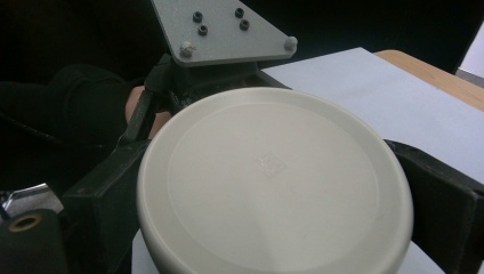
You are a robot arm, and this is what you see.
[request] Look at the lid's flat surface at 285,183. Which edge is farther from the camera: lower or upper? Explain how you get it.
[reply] Normal (right, down, forward): x=0.03, y=-0.65, z=-0.76
Result: the upper edge
